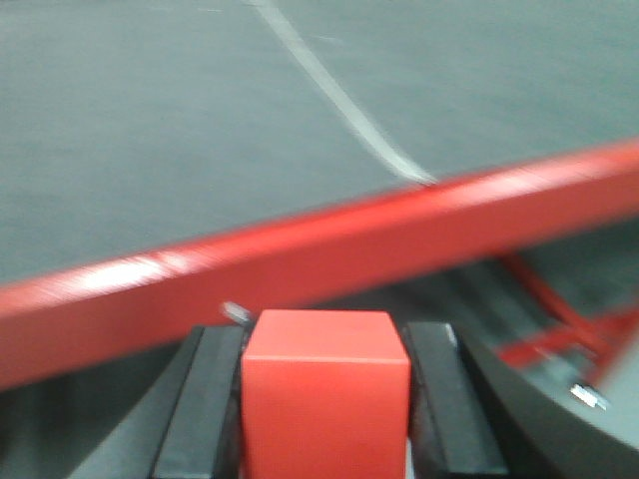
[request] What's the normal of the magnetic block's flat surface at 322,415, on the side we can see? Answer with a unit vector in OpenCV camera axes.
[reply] [-0.04, 0.26, -0.97]
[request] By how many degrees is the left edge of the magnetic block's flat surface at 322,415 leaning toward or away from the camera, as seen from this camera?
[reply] away from the camera by 3 degrees
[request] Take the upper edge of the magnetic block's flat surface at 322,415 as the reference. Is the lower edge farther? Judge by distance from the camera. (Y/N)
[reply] Y
